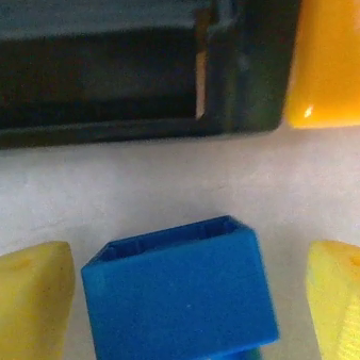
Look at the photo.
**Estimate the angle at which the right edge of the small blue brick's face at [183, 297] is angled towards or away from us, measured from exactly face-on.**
0 deg

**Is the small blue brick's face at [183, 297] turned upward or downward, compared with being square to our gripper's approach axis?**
upward

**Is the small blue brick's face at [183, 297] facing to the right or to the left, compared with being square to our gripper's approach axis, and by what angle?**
to the right by 1 deg

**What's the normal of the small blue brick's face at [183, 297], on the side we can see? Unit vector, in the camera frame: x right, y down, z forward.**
[-0.01, -0.03, -1.00]

